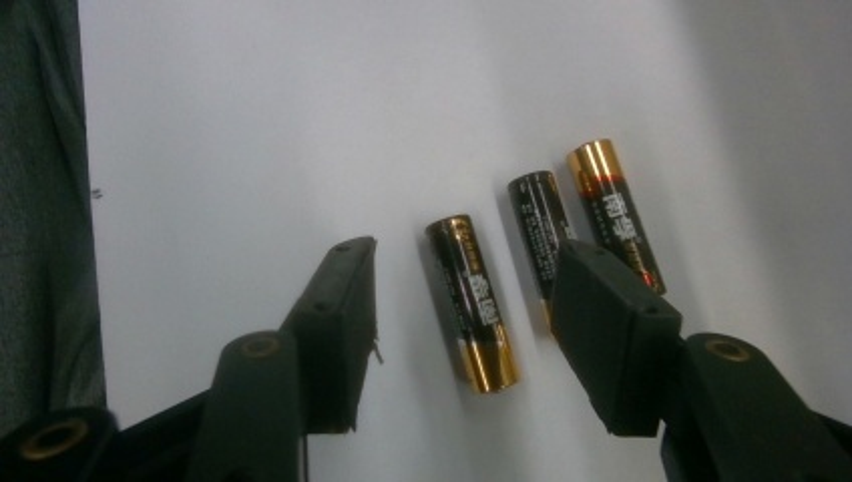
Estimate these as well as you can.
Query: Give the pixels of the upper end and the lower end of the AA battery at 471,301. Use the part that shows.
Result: 445,218 and 498,389
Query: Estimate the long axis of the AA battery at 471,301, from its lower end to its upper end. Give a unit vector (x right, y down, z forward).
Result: x=-0.28, y=-0.95, z=0.16
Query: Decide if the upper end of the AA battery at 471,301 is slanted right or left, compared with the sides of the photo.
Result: Left
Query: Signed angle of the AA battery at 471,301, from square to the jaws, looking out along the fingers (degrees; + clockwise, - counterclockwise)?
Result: -19
